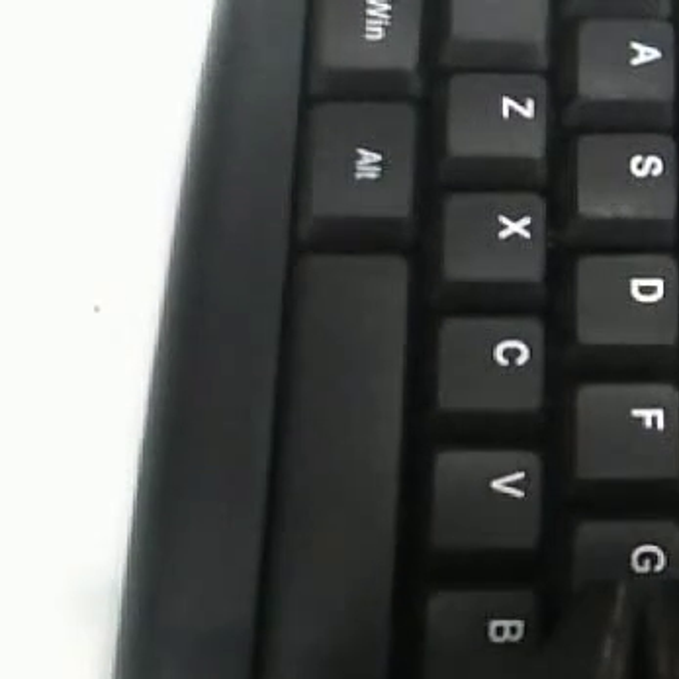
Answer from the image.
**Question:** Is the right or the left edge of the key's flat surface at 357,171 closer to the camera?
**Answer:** the right edge

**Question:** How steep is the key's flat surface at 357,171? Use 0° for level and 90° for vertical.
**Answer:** 2°

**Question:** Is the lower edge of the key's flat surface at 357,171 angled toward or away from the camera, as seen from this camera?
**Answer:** toward the camera

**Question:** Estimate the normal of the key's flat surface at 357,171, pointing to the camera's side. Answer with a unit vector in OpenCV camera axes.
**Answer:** [-0.30, -0.32, -0.90]

